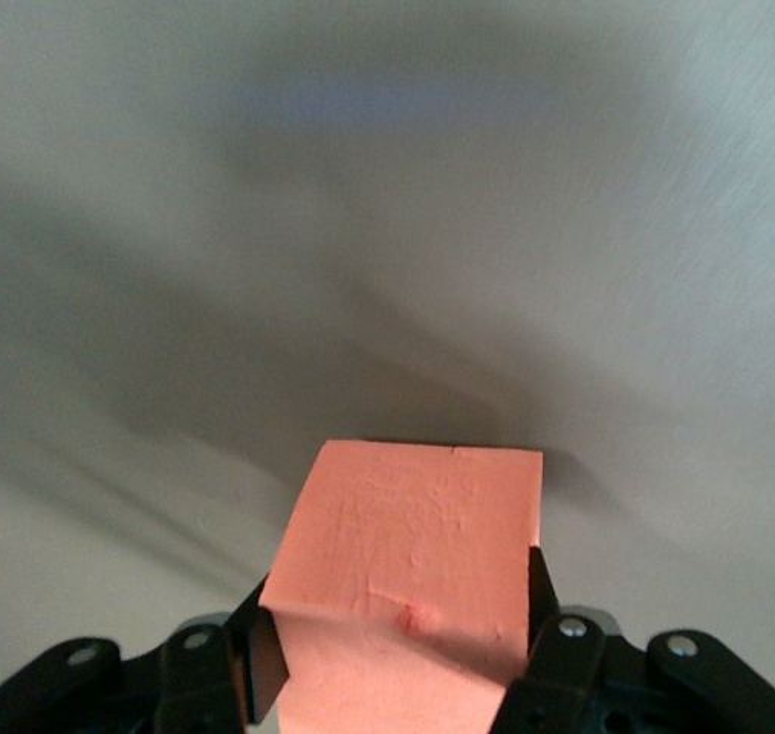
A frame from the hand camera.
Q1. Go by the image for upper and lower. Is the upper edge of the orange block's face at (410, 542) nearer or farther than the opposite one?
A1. Farther

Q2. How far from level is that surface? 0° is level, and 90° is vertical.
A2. 84 degrees

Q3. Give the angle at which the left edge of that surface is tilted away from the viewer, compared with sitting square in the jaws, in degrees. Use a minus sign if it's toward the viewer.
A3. 0

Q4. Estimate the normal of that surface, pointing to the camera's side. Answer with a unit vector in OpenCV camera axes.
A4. (-0.07, -0.86, -0.50)

